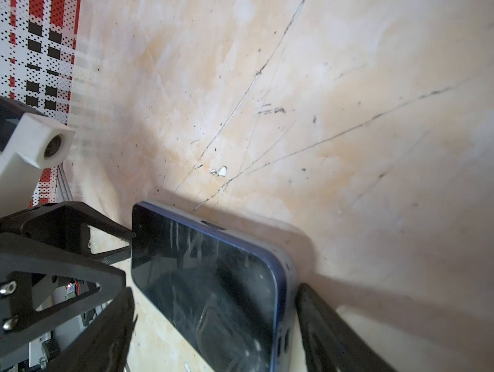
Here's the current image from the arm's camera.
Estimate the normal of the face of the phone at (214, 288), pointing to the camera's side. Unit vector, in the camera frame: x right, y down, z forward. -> x=-0.58, y=0.05, z=-0.81
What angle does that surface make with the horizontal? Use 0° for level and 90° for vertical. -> 3°.
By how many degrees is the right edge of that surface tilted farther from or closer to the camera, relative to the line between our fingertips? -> 46° closer.
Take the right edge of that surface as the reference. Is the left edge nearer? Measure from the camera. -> No.
